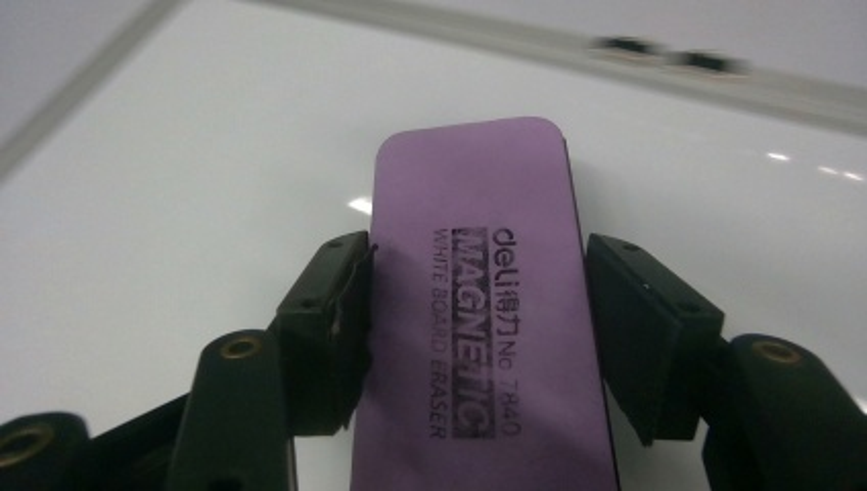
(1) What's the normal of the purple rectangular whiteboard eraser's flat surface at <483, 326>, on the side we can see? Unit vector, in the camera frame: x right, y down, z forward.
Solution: x=-0.16, y=-0.39, z=-0.91
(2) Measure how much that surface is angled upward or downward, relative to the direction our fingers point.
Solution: up by 41 degrees
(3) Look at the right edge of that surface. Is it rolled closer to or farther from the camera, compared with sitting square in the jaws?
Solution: closer
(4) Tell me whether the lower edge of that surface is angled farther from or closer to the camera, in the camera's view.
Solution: closer
